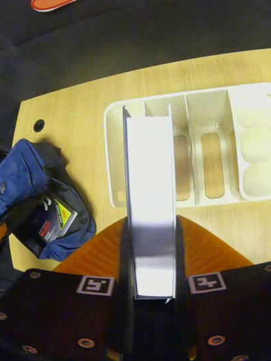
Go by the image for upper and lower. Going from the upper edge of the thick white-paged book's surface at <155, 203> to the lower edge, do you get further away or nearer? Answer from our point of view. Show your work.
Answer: Normal (right, down, forward): (-0.06, 0.14, -0.99)
Result: further away
